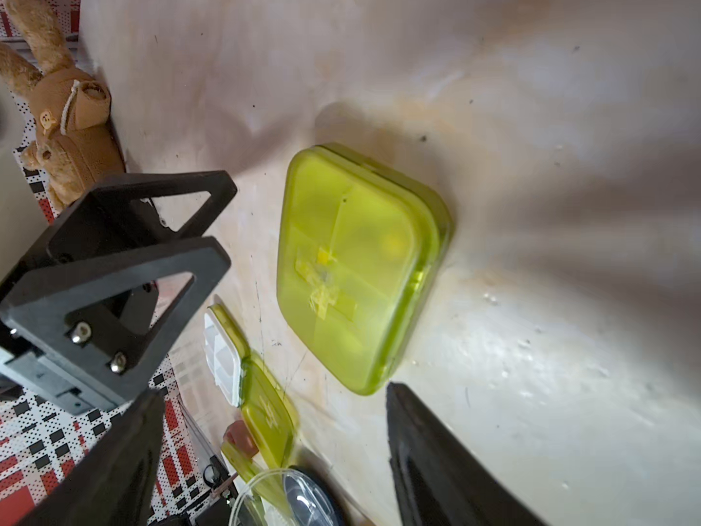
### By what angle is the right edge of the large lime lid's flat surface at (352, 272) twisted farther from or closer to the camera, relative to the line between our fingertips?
52 deg closer

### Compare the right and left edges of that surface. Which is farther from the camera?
left

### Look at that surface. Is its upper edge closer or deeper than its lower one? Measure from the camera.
closer

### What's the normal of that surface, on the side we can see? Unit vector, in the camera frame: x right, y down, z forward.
[-0.64, 0.34, -0.69]

